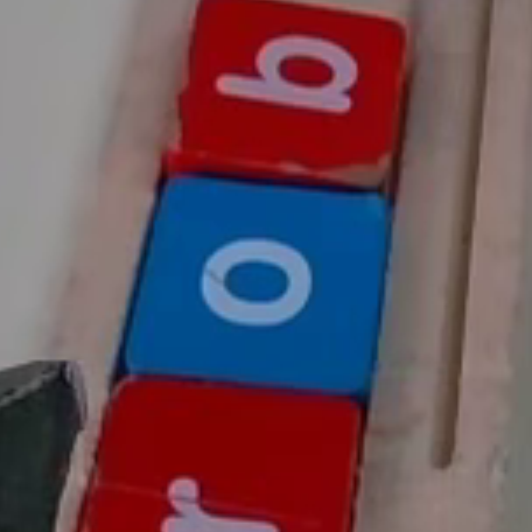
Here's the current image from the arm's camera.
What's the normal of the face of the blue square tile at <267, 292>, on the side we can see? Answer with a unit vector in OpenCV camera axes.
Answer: (0.01, -0.55, -0.84)
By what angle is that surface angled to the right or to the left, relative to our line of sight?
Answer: 0 deg.
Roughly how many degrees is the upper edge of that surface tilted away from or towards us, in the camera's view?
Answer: Away by 32 deg.
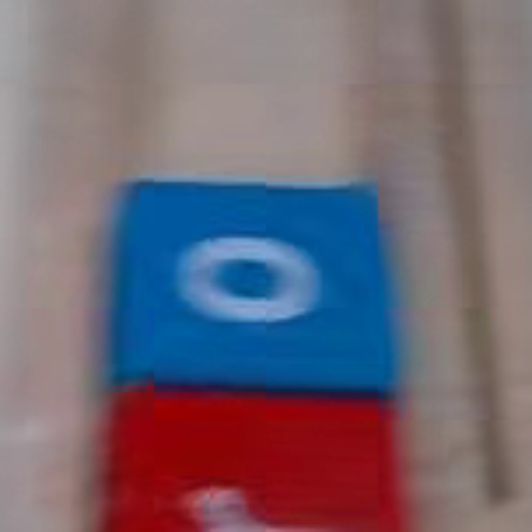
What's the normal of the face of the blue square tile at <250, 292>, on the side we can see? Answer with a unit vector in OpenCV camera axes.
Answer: (0.20, -0.70, -0.69)
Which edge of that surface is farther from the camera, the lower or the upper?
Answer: Upper.
